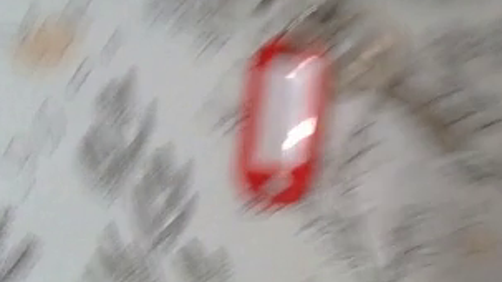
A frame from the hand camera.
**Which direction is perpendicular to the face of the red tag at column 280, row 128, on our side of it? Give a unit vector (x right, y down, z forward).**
[-0.05, -0.03, -1.00]

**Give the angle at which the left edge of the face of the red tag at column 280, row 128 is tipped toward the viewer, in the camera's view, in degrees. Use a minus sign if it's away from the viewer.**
0

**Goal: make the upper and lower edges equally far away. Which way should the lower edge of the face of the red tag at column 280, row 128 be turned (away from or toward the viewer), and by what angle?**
Turn it away from the viewer by 3°.

